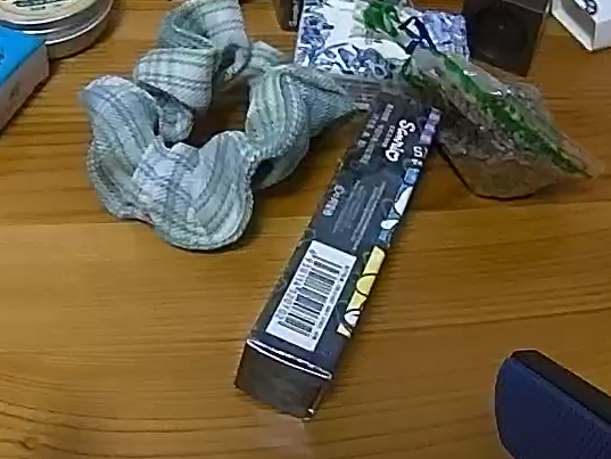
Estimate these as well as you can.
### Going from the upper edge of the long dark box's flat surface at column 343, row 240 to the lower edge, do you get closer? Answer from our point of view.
Yes

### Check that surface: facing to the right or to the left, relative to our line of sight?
Right

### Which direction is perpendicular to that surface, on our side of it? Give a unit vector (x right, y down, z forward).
[0.16, -0.64, -0.75]

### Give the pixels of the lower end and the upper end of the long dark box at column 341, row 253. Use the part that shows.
column 265, row 403 and column 413, row 100

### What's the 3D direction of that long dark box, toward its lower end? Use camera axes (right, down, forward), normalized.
[-0.36, 0.67, -0.64]

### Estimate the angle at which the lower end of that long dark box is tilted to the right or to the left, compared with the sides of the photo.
Left by 26°

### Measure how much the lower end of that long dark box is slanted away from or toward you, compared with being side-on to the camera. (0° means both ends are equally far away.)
Toward by 42°

